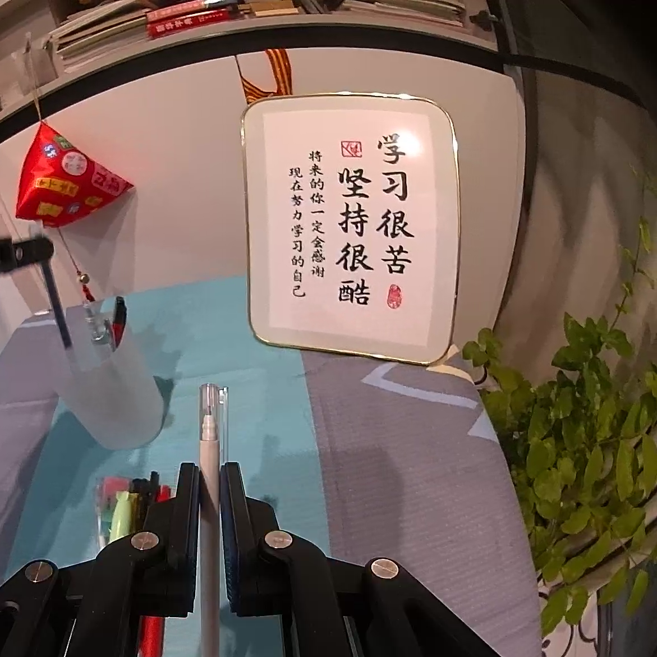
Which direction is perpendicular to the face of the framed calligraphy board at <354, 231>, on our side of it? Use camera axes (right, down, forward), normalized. (-0.14, 0.23, -0.96)
